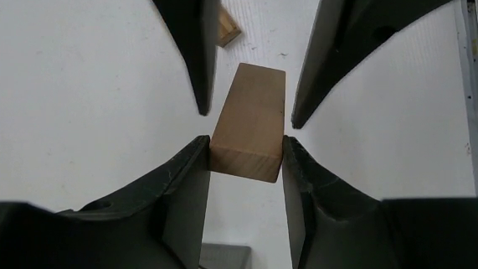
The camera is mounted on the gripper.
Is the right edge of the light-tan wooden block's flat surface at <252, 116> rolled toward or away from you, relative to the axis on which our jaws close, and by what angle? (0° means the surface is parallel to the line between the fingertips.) Away from me by 8 deg.
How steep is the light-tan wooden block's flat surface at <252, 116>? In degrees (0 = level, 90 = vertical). 65 deg.
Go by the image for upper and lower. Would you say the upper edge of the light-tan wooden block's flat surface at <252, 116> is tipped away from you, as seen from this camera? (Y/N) Y
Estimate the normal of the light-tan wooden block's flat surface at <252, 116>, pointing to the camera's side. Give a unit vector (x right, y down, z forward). (0.10, -0.81, -0.58)
